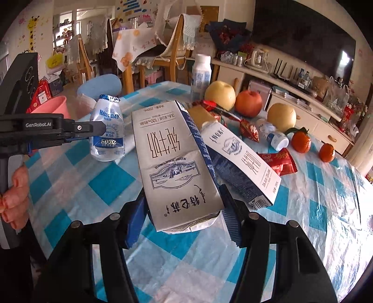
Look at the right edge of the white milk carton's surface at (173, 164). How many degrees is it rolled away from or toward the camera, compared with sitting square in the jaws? toward the camera by 3°
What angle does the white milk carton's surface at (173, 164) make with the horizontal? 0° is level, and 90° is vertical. 15°
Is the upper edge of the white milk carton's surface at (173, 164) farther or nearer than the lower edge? farther
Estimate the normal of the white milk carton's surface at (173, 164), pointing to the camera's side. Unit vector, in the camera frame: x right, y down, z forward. x=-0.04, y=-0.53, z=-0.85
